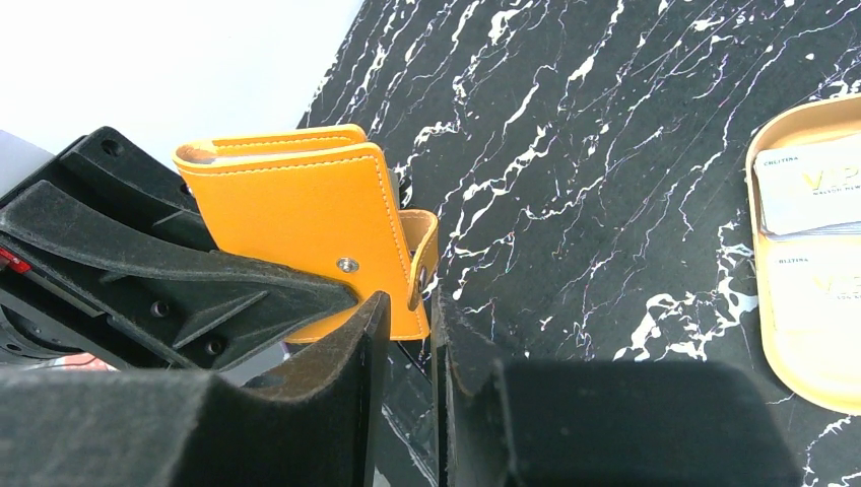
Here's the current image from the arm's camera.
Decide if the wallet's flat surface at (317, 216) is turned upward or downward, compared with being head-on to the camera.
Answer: down
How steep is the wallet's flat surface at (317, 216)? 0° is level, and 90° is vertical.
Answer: 59 deg
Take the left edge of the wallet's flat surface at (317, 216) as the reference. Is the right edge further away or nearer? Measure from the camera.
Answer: nearer
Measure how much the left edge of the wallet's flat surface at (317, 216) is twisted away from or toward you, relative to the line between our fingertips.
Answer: 5 deg away
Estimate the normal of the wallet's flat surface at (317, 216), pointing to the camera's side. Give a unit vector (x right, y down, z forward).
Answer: (-0.08, 0.67, -0.74)
